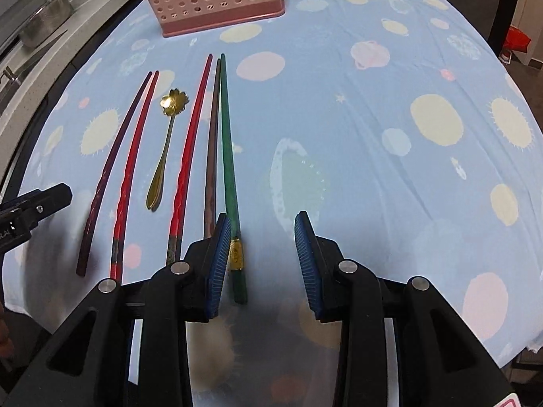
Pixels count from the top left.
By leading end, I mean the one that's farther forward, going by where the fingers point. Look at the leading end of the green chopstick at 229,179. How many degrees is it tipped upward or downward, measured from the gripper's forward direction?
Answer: upward by 43 deg
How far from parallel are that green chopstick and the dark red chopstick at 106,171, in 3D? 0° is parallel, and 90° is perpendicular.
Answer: 12 deg
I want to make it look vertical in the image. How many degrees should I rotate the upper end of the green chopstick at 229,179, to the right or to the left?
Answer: turn it to the right by 5 deg
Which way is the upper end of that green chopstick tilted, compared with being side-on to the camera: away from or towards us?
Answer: away from us
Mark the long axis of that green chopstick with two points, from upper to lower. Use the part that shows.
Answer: 222,54 and 243,304
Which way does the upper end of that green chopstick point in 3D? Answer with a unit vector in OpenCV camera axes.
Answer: [-0.15, -0.91, 0.37]
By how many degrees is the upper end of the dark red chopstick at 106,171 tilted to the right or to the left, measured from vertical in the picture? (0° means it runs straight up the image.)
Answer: to the right by 19 deg
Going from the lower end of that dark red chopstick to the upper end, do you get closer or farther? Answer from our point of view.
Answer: farther
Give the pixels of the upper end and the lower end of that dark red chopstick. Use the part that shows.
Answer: 151,71 and 80,276
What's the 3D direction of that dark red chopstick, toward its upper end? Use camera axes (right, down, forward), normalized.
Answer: [0.05, -0.94, 0.35]
